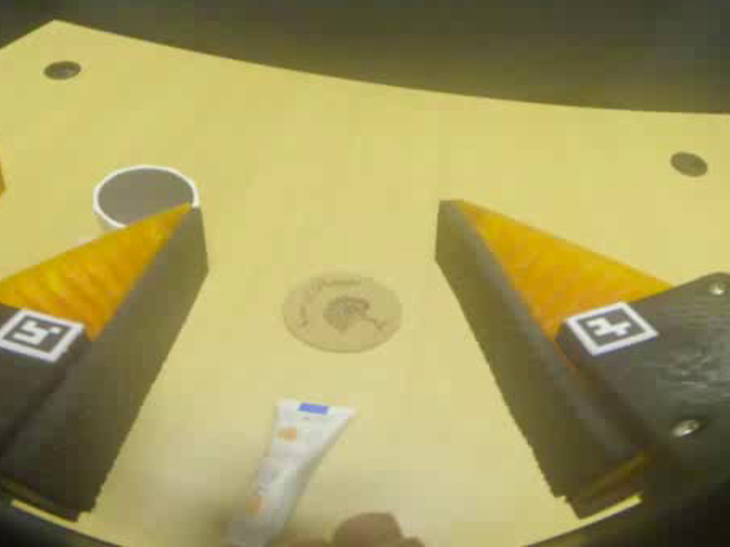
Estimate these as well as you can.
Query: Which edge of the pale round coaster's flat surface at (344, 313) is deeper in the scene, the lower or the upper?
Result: the upper edge
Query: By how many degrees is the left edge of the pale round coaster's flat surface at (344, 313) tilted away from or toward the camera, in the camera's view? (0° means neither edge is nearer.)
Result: toward the camera by 6 degrees
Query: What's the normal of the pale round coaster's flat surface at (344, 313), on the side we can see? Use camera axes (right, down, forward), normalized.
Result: [0.12, -0.58, -0.81]
